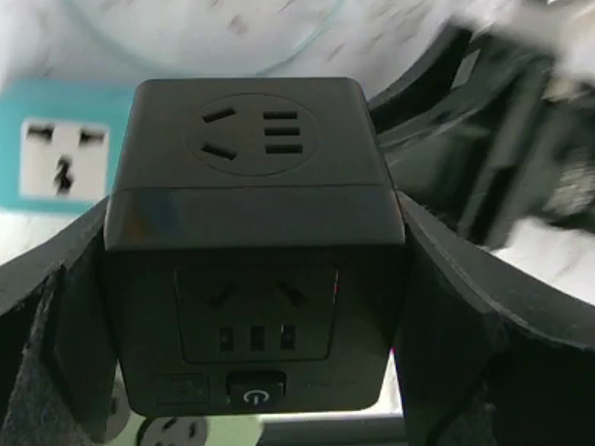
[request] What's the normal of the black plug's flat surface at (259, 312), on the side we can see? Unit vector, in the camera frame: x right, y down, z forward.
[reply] (0.12, 0.68, -0.72)
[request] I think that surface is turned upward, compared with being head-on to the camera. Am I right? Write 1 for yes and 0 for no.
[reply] 0
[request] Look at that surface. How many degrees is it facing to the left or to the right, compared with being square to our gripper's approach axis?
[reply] Right by 4°.
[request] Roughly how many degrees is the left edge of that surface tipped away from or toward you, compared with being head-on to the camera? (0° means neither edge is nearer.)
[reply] Toward by 6°.
